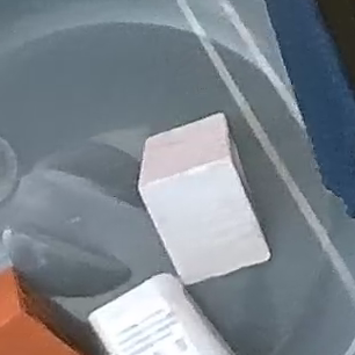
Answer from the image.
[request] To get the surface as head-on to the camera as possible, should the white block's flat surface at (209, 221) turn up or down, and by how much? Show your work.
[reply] Normal (right, down, forward): [-0.04, 0.44, -0.90]
Result: Turn it 30° up.
